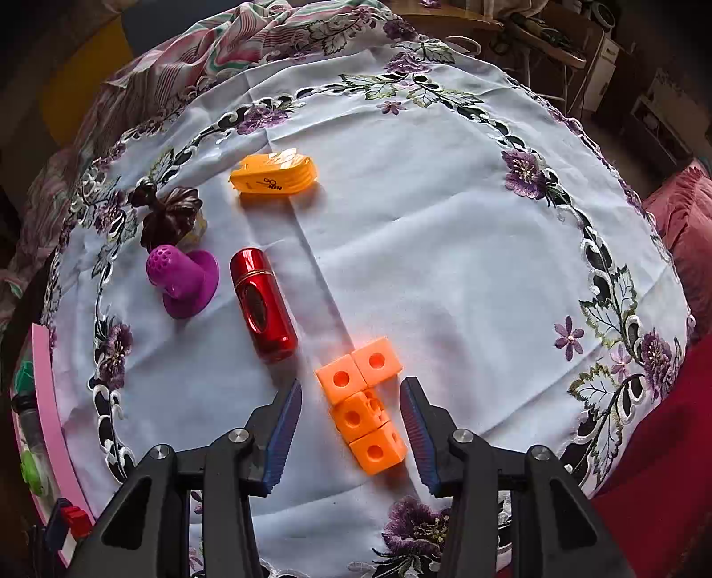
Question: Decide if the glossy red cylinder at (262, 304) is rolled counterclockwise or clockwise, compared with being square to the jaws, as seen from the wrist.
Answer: CCW.

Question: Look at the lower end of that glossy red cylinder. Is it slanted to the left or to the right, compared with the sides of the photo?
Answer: Right.

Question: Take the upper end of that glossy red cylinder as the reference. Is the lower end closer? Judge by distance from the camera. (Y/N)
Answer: Y

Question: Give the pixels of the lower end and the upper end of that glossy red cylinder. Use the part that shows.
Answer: (282, 359) and (245, 247)

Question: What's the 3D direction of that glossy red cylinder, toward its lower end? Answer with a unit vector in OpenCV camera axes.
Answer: x=0.42, y=0.83, z=-0.37

